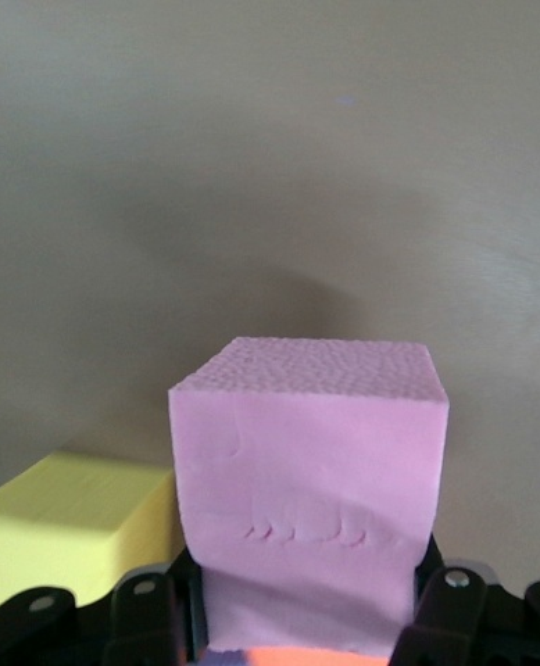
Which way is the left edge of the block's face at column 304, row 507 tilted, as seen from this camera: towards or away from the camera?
away
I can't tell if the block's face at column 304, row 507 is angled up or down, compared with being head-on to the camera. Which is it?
down
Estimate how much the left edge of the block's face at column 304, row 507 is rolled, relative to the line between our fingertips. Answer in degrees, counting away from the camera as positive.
3
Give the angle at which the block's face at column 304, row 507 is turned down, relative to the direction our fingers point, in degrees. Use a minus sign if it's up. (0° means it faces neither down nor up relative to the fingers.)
6
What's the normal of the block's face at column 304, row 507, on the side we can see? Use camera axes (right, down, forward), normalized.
(-0.19, 0.22, -0.96)
